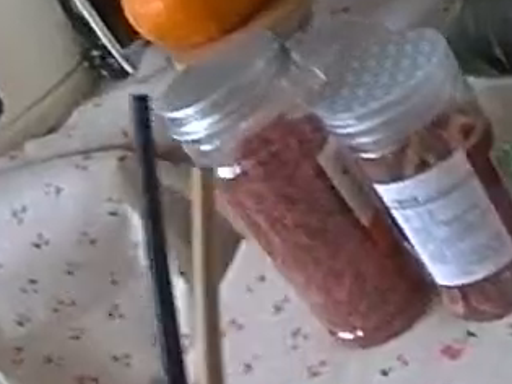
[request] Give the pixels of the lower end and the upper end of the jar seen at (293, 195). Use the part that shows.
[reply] (395, 337) and (194, 52)
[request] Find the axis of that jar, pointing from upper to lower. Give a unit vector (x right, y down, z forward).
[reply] [0.54, 0.73, 0.42]
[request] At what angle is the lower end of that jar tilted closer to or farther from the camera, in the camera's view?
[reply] farther by 27°
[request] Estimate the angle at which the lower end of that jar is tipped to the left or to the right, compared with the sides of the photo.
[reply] right by 35°
